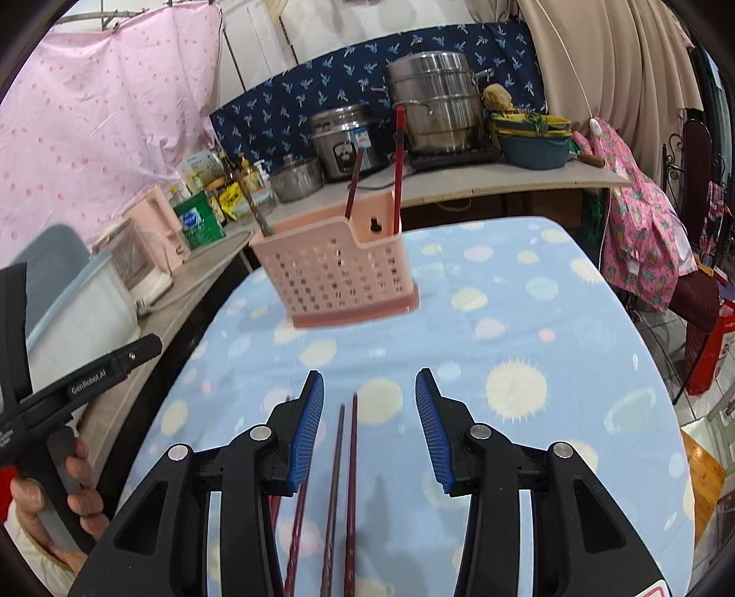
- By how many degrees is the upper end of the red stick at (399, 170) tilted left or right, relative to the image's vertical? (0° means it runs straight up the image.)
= 3° right
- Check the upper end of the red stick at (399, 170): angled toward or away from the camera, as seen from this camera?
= toward
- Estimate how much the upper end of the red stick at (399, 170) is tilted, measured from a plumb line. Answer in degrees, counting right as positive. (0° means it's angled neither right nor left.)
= 16
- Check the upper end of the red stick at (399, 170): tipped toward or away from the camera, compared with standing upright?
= toward
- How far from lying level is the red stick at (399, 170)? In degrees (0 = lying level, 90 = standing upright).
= 70°
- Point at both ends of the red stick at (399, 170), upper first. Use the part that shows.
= (401, 106) and (395, 234)
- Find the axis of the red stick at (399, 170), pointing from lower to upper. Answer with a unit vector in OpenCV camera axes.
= x=-0.02, y=-0.64, z=-0.77
